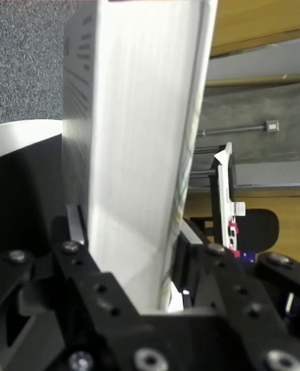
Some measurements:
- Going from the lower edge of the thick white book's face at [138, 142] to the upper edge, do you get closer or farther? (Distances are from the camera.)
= closer
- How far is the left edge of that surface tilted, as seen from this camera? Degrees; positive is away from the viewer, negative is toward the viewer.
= -15
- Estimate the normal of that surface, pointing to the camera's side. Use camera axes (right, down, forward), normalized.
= x=0.27, y=0.34, z=-0.90
